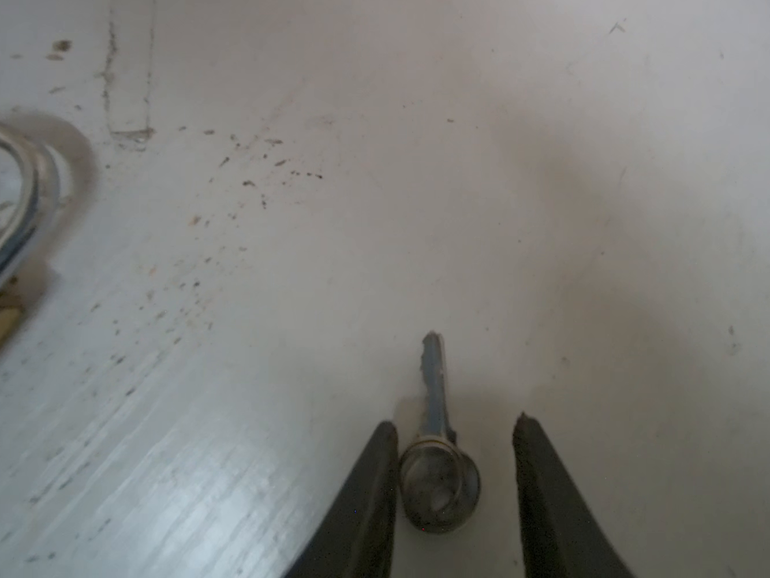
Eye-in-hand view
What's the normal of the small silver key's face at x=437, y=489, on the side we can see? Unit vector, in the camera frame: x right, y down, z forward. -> [-0.07, -0.10, -0.99]
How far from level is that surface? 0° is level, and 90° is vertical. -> 1 deg
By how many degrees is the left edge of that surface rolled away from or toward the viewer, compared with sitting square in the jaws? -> Toward by 6 deg
